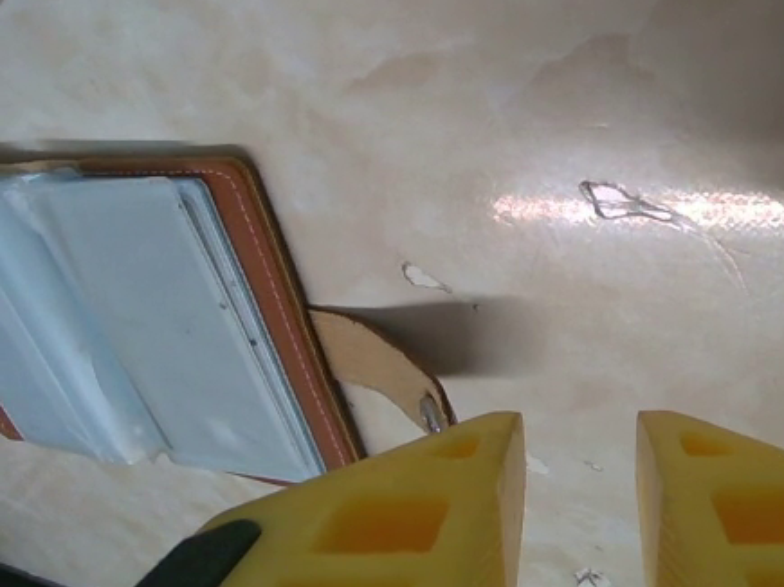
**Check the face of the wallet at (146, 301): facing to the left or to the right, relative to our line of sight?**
Left

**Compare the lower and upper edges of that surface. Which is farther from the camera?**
Lower

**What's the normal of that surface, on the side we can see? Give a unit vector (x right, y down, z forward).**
[-0.48, 0.57, -0.67]

